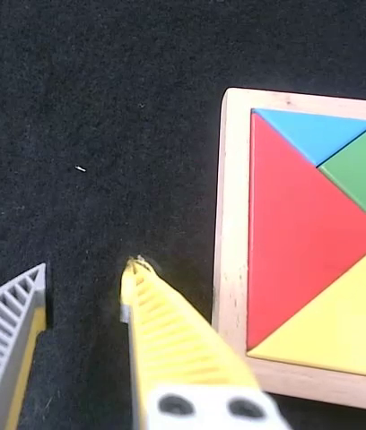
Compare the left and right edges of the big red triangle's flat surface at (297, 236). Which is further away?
right
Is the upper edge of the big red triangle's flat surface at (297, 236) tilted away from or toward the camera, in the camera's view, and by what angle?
18 degrees away
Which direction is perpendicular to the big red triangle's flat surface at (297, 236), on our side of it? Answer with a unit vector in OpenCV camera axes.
(0.17, -0.33, -0.93)
